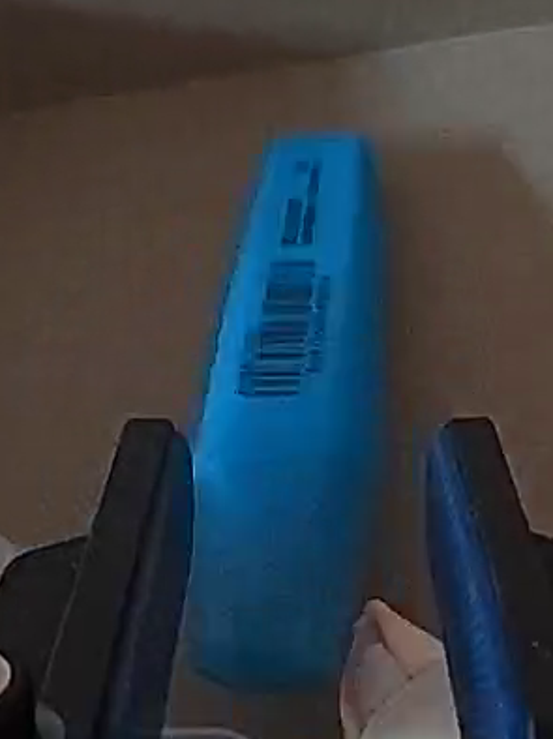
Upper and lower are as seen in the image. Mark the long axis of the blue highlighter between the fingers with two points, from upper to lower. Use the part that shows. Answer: (321, 131) and (260, 691)
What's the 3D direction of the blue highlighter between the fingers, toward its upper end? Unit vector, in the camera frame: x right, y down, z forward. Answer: (0.10, -0.78, 0.62)
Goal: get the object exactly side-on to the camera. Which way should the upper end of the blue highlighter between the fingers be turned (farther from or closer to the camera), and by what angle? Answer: turn it closer to the camera by 39°
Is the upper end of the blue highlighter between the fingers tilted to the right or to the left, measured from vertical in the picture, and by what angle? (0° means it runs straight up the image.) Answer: right by 6°
